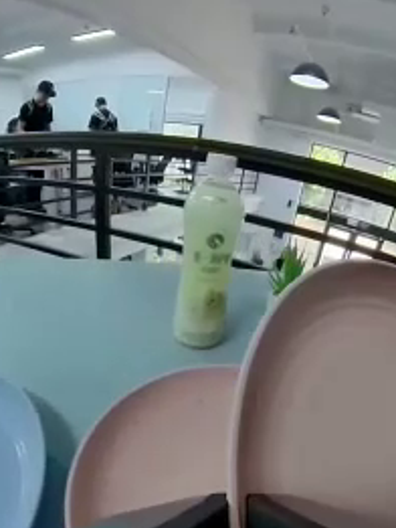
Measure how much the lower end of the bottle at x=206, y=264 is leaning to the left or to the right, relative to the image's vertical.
To the left by 8 degrees.
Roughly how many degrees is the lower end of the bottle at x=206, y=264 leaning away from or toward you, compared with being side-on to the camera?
Away from me by 20 degrees.
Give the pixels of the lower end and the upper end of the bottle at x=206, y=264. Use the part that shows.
x=196, y=347 and x=218, y=178
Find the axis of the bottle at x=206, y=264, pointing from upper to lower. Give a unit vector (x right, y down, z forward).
[-0.11, 0.94, 0.32]
